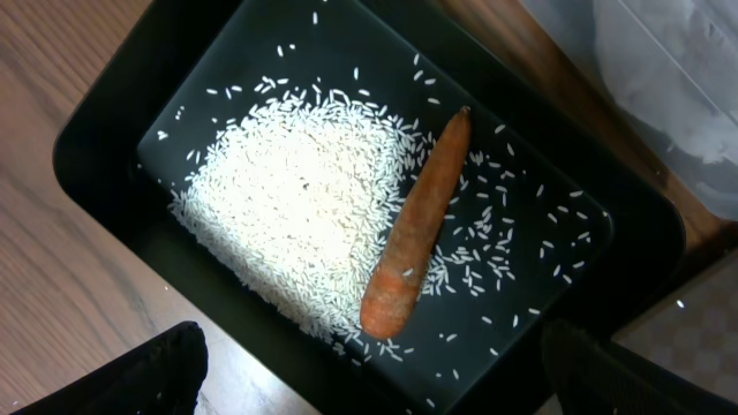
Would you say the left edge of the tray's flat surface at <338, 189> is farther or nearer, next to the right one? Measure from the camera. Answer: Farther.
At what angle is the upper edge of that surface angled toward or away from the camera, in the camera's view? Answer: 1 degree toward.
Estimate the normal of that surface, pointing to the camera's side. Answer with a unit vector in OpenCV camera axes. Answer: [-0.09, 0.07, -0.99]
